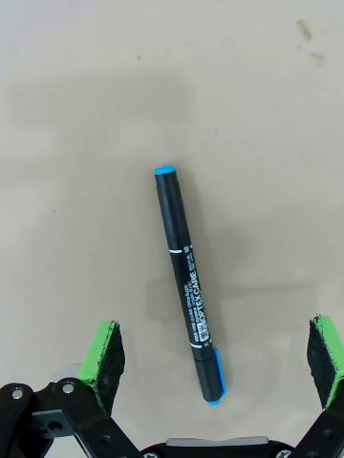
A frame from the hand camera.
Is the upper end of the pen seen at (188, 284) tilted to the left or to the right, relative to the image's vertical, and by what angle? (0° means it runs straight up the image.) 13° left
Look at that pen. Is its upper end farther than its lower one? no
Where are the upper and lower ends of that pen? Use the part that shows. (163, 166) and (216, 402)
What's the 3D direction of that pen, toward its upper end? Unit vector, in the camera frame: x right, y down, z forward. (-0.20, -0.93, -0.31)
